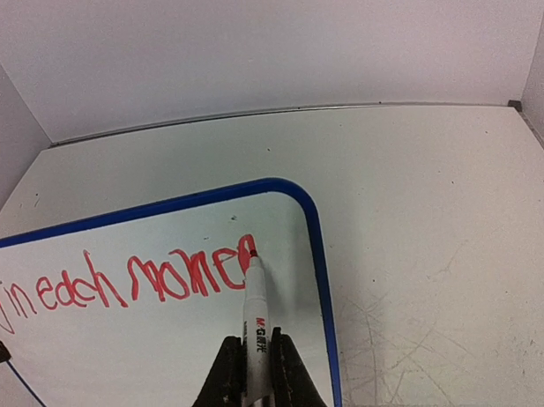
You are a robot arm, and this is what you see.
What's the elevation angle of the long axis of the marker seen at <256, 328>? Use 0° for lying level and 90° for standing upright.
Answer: 30°
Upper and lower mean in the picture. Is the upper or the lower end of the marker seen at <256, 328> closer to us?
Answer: Lower
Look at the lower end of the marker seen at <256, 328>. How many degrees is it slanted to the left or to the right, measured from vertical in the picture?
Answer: 2° right
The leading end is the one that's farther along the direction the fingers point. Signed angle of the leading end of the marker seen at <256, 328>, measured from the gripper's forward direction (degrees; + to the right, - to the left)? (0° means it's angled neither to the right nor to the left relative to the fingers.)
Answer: -2
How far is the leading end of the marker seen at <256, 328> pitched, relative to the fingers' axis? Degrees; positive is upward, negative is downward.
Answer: -9
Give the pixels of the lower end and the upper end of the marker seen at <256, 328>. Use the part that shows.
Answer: <259, 406> and <252, 250>
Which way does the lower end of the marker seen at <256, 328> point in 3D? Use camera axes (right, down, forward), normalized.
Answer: (0.08, 0.33, -0.94)
